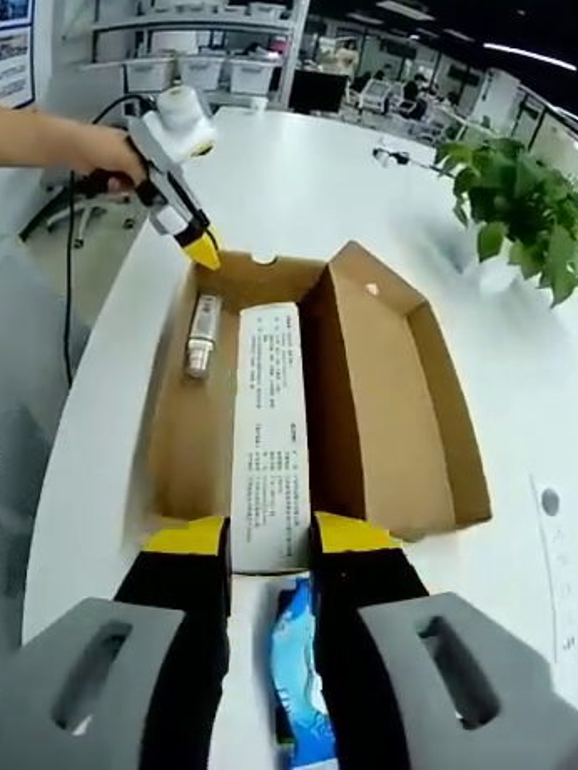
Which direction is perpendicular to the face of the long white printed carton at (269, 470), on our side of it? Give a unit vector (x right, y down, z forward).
[0.00, -0.57, -0.82]

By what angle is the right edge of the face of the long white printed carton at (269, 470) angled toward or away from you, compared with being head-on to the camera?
Toward by 2 deg.

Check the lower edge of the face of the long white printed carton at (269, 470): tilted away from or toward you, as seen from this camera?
Toward.

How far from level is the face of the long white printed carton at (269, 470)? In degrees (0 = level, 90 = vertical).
10 deg.

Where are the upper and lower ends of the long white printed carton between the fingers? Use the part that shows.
(270, 302) and (271, 575)

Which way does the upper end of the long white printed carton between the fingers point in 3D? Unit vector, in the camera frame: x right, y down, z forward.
[-0.03, -0.83, 0.56]

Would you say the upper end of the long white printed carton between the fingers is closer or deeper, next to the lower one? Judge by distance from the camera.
Deeper.

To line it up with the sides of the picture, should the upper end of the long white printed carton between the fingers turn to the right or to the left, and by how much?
0 deg.

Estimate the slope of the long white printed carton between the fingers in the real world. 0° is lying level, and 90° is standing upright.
0 deg.

